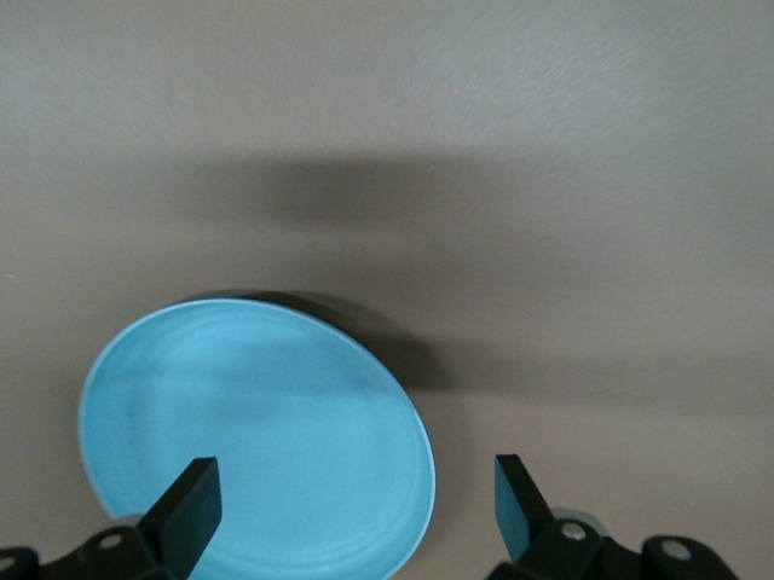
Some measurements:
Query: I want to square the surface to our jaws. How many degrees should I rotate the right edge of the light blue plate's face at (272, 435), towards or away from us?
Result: turn it away from us by 8 degrees
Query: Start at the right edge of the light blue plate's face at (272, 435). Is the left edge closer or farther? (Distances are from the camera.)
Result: farther
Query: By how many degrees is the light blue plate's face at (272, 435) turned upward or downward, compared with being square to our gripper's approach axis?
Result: down by 10 degrees
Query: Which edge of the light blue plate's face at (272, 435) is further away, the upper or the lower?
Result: lower
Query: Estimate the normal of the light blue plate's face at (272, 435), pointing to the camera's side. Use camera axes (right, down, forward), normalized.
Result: [-0.13, 0.29, -0.95]
